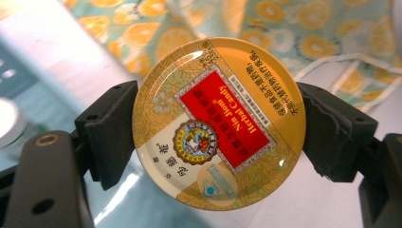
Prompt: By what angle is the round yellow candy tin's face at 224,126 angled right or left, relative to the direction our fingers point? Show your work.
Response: Normal (right, down, forward): (-0.01, 0.03, -1.00)
Fingers: (0.00, -0.30, 0.95)
Result: 1 degree left

